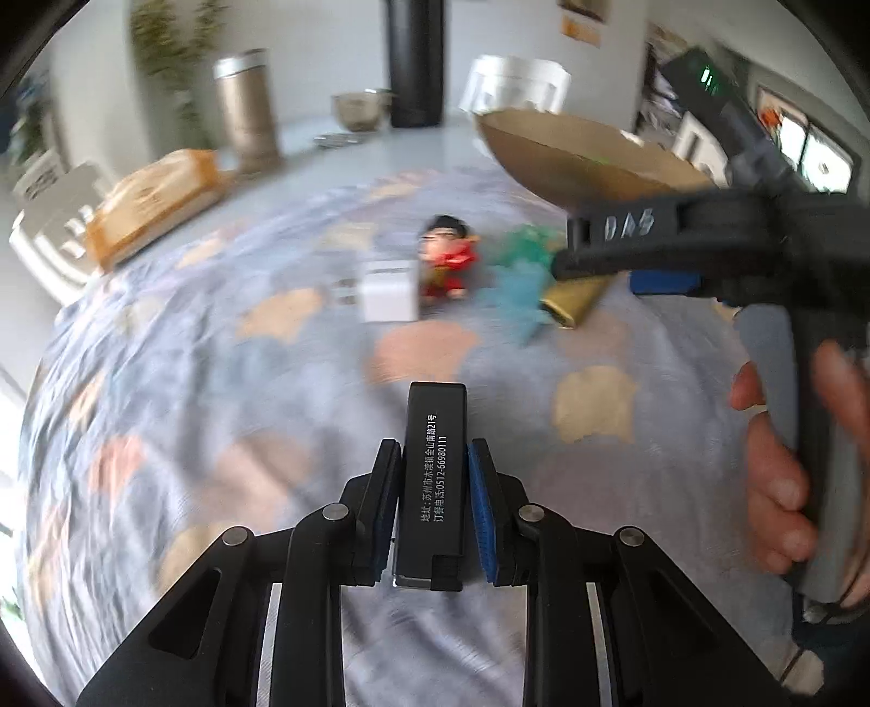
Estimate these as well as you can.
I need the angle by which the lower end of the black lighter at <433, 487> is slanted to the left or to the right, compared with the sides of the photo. 4° to the left
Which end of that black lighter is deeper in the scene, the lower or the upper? the upper end
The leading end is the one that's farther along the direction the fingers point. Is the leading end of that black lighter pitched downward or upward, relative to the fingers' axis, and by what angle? 38° upward
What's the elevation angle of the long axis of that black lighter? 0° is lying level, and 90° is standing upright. 1°
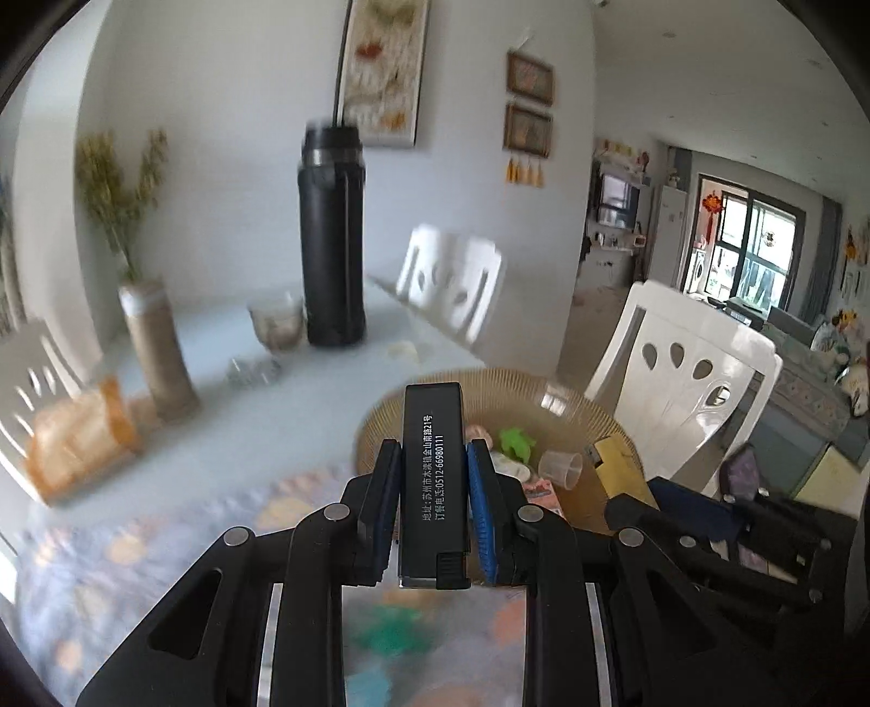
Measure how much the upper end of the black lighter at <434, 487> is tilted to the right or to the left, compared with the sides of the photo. 0°
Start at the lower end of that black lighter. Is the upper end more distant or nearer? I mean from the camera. more distant
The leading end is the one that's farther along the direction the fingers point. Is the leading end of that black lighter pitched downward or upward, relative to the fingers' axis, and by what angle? 30° upward
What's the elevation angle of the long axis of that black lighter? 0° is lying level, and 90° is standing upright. 16°
